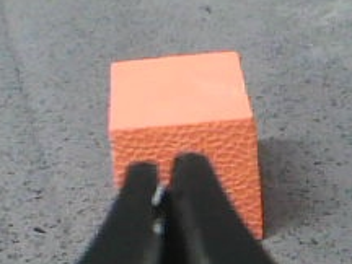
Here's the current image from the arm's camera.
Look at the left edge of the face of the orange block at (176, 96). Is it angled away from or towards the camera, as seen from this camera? away
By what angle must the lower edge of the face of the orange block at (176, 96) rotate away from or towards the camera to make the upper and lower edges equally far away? turn it away from the camera by 61 deg
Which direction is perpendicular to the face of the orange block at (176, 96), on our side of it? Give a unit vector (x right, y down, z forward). [-0.08, -0.85, -0.51]
